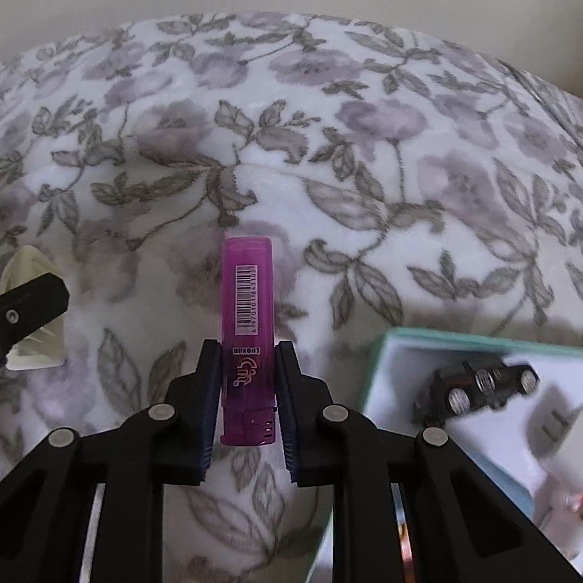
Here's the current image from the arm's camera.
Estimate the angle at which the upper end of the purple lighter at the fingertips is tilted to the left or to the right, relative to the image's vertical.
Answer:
to the right by 1 deg
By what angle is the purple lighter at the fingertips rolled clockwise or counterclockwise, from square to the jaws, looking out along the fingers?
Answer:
clockwise by 1 deg
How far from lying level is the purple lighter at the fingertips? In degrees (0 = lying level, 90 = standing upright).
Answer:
3 deg
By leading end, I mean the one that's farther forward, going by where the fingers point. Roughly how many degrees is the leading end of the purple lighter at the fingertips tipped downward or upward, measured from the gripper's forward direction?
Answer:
upward by 58 deg
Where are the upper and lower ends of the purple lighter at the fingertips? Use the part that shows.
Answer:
(247, 237) and (245, 445)
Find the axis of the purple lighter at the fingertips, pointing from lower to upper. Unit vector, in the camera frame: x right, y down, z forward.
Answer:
[-0.03, -0.98, 0.22]
